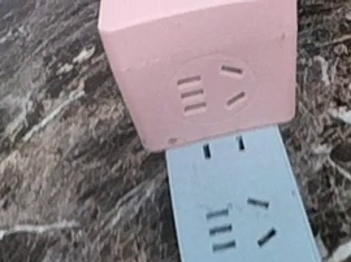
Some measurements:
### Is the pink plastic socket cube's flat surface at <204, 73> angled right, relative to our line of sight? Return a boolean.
true

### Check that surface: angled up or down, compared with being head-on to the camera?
down

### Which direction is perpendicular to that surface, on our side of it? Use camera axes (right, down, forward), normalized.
x=0.11, y=0.70, z=-0.70

